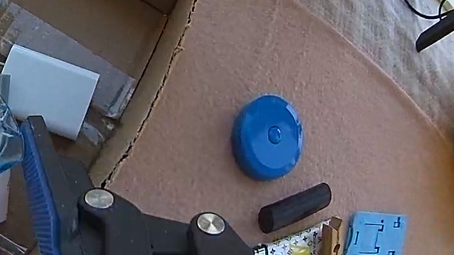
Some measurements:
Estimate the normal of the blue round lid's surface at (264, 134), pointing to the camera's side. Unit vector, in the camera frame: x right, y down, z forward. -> [0.45, -0.24, -0.86]
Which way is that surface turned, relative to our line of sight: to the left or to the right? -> Right.
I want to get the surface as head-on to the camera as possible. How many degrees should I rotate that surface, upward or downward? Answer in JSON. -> {"turn": "down", "degrees": 15}
